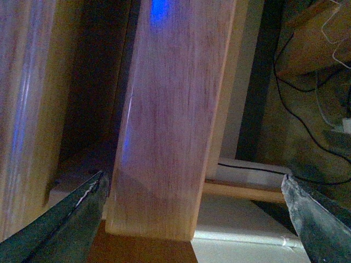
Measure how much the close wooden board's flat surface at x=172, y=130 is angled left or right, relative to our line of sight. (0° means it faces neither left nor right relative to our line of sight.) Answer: 1 degree right
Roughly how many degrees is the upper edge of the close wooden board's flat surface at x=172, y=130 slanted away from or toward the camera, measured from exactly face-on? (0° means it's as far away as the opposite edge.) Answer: 3 degrees toward the camera
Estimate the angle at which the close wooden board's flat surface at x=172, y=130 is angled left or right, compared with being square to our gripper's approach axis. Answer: 2 degrees right
